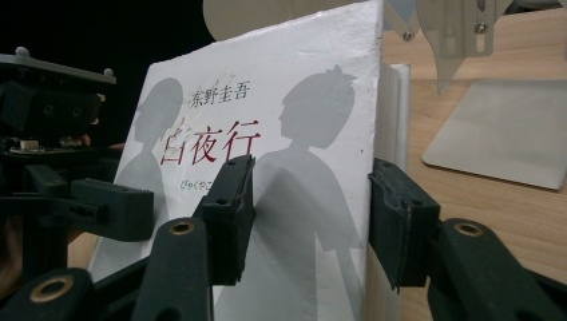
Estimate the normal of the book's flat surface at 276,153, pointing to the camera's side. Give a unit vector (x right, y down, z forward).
(-0.49, -0.33, -0.81)
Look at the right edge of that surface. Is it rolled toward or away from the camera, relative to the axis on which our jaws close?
Toward.
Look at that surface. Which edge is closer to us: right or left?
Right.
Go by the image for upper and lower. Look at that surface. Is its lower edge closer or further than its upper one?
Closer.
